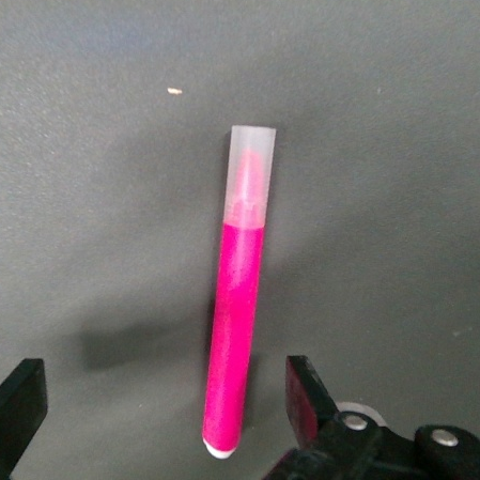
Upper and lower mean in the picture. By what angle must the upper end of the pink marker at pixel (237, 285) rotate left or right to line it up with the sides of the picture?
turn it left by 6 degrees
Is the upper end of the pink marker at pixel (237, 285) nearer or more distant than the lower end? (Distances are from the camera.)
nearer
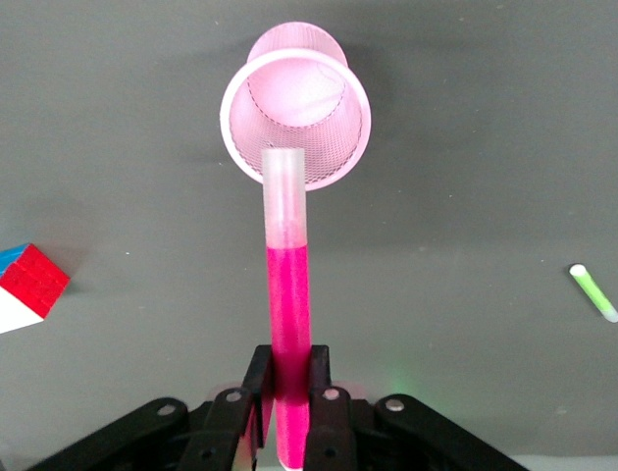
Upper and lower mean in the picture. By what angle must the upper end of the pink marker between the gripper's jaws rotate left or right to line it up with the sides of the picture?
turn it right by 2 degrees
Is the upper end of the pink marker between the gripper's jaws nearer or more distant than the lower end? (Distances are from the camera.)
nearer
